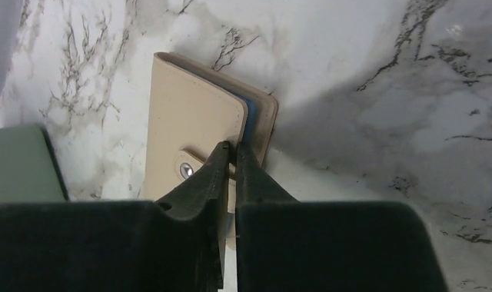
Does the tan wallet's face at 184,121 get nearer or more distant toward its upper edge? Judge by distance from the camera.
Nearer
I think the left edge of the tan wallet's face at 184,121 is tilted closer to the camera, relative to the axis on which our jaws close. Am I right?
No
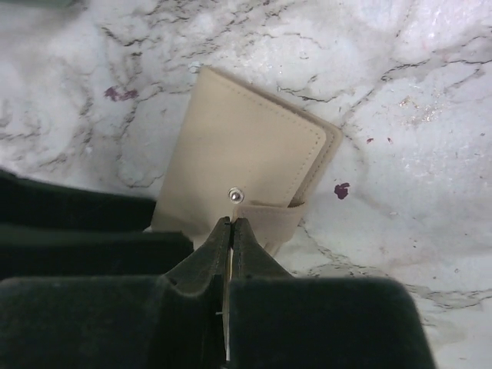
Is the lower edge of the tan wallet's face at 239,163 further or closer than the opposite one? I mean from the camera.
Further
